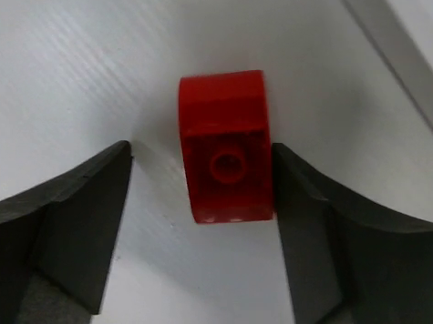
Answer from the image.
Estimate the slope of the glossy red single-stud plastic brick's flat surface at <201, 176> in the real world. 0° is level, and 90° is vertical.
1°
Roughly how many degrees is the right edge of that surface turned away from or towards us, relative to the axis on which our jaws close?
2° towards us
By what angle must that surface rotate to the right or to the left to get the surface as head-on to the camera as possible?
Turn it 5° to the right
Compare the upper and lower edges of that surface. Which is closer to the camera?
The upper edge
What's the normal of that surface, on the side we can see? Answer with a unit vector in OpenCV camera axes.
[-0.03, 0.46, -0.89]
